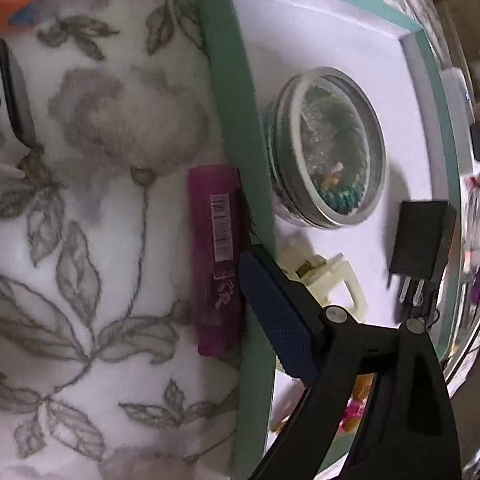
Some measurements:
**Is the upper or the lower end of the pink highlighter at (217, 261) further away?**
the lower end

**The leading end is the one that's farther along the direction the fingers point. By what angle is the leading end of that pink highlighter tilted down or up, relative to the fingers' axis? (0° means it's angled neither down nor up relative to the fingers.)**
up by 66 degrees

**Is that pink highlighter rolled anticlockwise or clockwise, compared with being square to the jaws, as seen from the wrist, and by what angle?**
anticlockwise by 5 degrees

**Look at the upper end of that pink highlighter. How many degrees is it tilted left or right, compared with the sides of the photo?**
left by 2 degrees

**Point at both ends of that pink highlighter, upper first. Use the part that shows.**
(210, 165) and (218, 356)

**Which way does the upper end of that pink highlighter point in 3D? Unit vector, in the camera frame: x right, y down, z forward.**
x=-0.07, y=-0.99, z=-0.14

